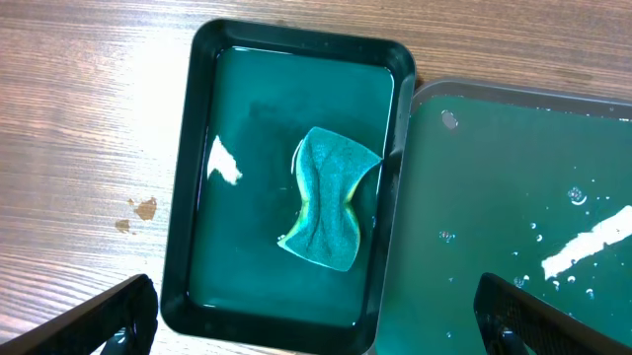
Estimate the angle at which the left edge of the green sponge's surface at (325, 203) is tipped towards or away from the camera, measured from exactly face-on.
0 degrees
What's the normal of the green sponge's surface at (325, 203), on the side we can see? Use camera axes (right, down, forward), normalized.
(-0.03, 0.03, -1.00)
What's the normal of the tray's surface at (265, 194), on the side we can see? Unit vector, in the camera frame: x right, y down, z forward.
(-0.02, 0.03, -1.00)
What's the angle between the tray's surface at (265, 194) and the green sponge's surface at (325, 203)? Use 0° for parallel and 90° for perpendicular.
0 degrees
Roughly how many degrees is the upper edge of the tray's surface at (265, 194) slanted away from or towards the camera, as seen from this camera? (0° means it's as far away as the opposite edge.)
5 degrees towards
